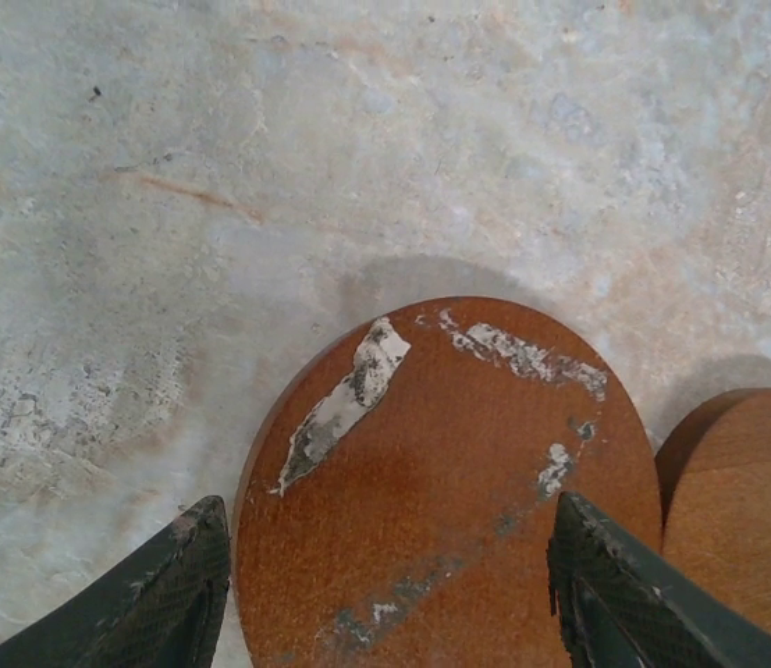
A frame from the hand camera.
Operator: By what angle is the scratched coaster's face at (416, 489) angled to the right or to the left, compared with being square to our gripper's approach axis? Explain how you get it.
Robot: Normal (right, down, forward): x=0.36, y=-0.08, z=-0.93
Fingers: x=0.00, y=-0.46, z=0.89
Result: to the right by 25 degrees
